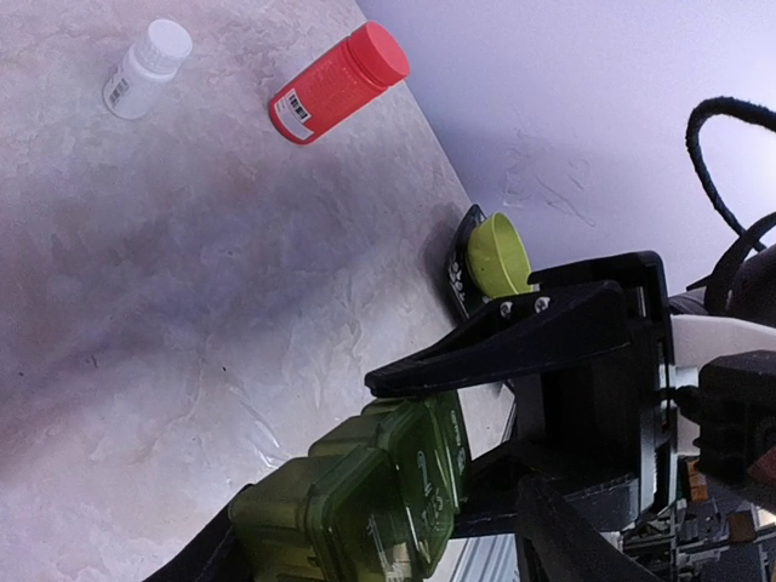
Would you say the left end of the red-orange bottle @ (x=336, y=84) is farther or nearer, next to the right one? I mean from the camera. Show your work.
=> Ends: left (x=278, y=130); right (x=396, y=42)
Axis, right to left (right, down, forward): [-0.77, 0.31, 0.55]
Result: Farther
